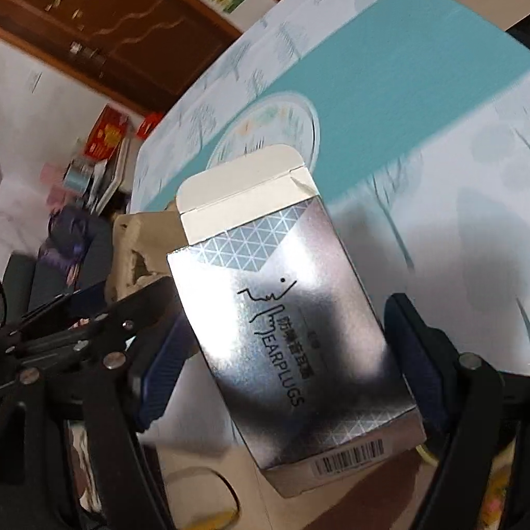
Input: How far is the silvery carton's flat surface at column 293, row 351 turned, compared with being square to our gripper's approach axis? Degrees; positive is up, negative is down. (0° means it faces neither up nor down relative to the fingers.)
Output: 33
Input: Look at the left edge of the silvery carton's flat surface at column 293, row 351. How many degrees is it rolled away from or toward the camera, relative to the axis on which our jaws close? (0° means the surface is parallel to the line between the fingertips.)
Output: 0°
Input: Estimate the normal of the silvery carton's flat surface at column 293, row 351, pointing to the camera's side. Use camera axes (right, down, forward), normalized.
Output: (-0.08, -0.15, -0.98)
